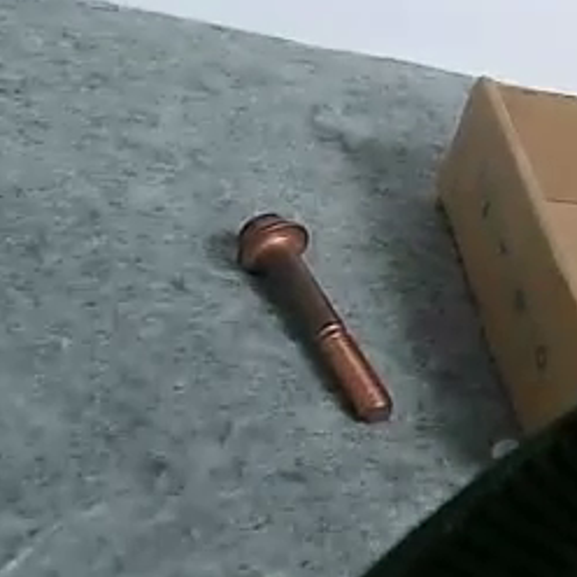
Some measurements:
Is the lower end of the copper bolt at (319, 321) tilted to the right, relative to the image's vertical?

yep

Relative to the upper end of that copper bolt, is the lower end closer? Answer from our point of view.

yep

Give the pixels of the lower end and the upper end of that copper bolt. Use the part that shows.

(382, 421) and (253, 218)

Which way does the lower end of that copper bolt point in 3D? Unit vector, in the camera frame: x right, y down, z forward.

[0.40, 0.68, -0.61]

